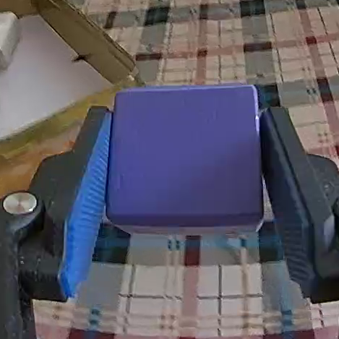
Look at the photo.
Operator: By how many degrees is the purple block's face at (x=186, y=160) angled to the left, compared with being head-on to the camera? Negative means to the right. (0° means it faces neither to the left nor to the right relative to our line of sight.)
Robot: 5
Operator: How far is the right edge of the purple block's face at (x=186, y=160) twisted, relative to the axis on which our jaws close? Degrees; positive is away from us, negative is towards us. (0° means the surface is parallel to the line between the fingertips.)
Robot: -5
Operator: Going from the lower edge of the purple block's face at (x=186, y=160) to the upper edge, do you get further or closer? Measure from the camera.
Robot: Further.
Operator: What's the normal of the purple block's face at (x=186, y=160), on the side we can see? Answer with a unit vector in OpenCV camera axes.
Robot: [-0.11, -0.29, -0.95]
